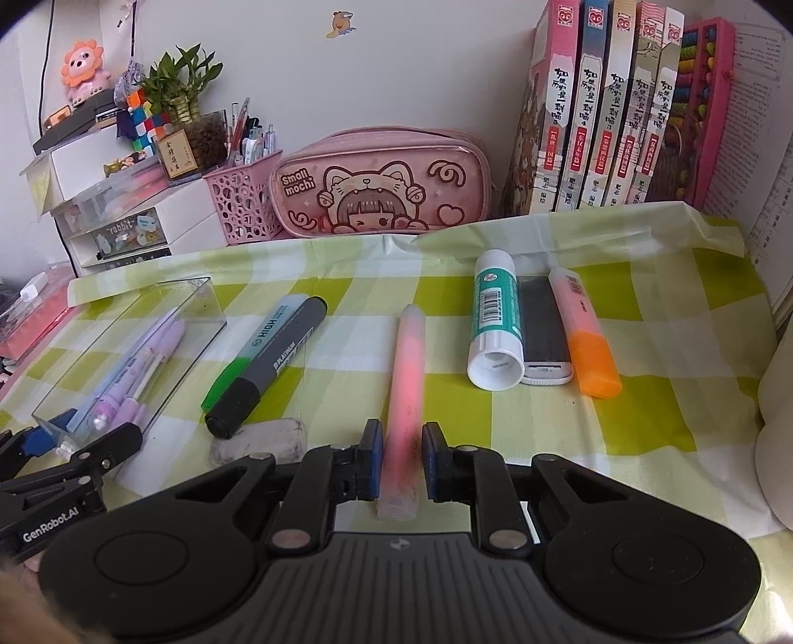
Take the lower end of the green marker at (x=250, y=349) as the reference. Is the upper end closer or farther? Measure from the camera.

Farther

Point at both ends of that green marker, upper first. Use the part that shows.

(x=302, y=290) and (x=202, y=409)

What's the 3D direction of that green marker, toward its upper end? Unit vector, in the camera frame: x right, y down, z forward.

(0.30, -0.58, 0.76)

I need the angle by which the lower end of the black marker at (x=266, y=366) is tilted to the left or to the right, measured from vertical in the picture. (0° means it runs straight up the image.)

38 degrees left

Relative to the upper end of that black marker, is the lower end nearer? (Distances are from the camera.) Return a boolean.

True

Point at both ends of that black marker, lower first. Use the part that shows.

(x=214, y=435) and (x=321, y=298)

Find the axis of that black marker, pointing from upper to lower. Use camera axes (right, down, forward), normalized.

(-0.27, 0.55, -0.79)

